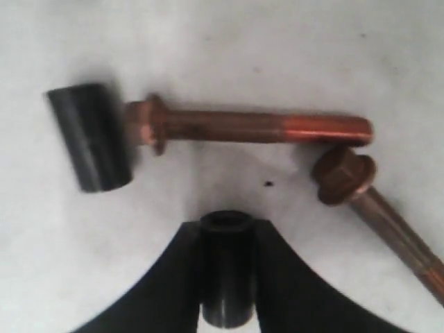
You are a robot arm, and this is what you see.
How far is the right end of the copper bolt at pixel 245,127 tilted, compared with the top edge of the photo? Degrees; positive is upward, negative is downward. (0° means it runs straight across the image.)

-2

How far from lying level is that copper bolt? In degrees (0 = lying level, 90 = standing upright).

0°

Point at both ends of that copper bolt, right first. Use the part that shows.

372,131 and 126,124

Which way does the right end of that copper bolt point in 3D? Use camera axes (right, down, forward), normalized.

[1.00, 0.03, -0.02]

